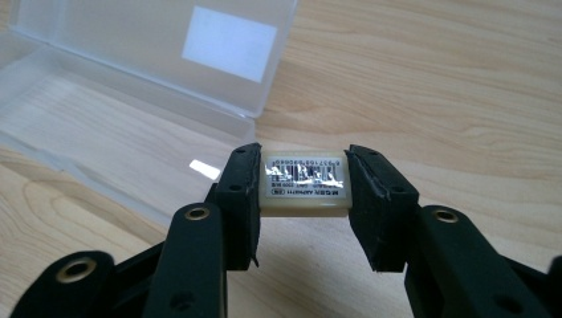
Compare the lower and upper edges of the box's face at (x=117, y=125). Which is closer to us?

the lower edge

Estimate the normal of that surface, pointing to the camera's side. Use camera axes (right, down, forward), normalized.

x=0.01, y=-0.56, z=-0.83

